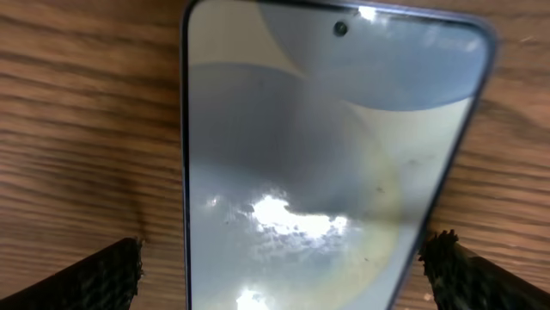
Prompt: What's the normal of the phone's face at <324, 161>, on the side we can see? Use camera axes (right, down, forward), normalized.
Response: (-0.05, 0.39, -0.92)

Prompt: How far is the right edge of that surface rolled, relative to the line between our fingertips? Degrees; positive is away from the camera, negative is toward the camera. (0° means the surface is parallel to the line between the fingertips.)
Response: -2

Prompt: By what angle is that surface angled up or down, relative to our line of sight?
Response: 24 degrees down.

